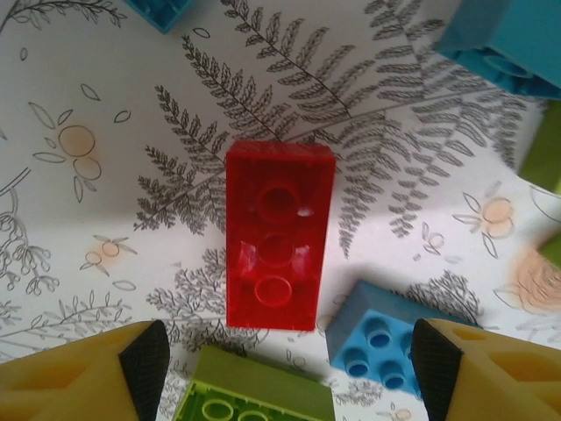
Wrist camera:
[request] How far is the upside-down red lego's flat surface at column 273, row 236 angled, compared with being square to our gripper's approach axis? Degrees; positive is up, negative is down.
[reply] 3
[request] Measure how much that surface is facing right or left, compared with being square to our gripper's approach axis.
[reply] 1° right.
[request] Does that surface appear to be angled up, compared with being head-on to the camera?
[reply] No.
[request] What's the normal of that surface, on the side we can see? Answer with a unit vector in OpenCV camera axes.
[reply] (0.00, 0.39, -0.92)
